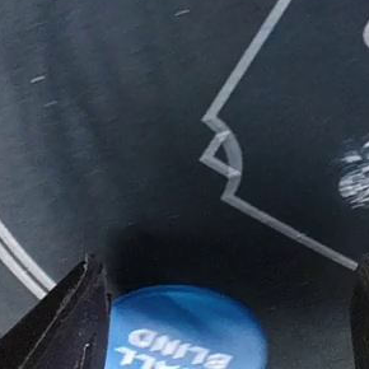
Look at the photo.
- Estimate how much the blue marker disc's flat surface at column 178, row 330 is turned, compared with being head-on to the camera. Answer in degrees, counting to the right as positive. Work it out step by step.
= Normal (right, down, forward): (-0.04, 0.33, -0.94)
Result: -3
